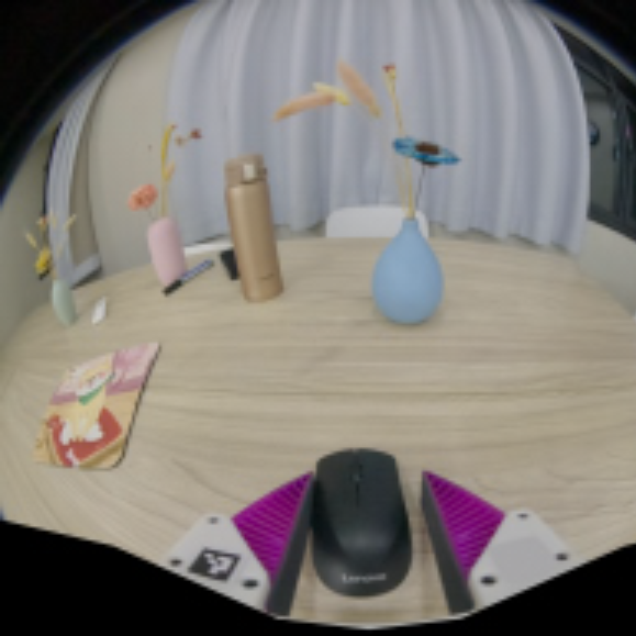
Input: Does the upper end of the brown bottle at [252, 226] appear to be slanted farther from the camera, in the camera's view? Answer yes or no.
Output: no
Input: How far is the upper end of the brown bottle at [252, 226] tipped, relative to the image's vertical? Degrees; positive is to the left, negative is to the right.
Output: 9
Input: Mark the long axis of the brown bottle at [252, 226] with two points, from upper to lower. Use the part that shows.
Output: [244, 156] and [265, 299]
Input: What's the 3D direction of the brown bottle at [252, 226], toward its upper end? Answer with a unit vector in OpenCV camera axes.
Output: (-0.11, -0.85, -0.52)
